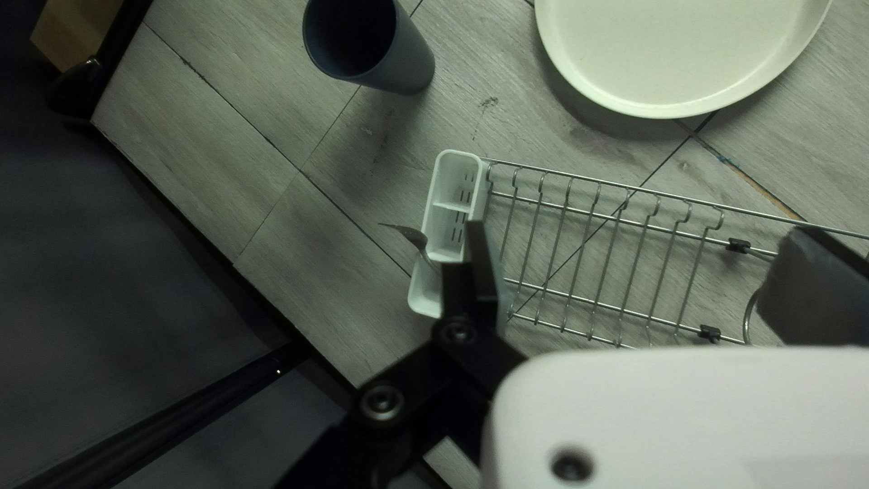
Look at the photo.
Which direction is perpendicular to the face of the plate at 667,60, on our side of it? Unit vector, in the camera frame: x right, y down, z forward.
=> x=-0.29, y=0.08, z=-0.95
